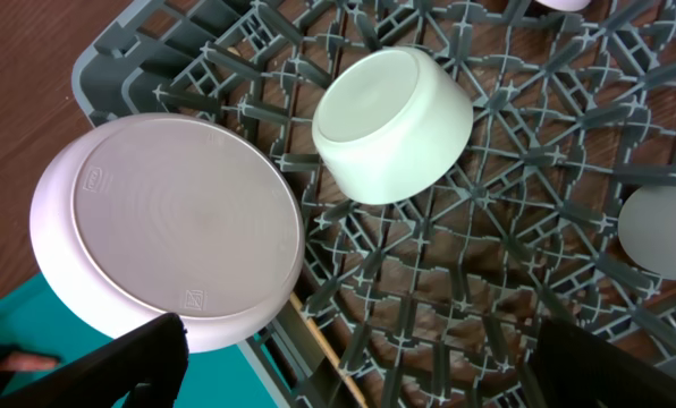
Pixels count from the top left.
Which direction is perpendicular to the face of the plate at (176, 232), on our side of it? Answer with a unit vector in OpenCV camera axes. [0.62, -0.46, -0.64]
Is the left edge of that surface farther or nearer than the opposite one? Nearer
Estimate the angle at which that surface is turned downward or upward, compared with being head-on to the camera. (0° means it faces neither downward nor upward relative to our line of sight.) 25° up
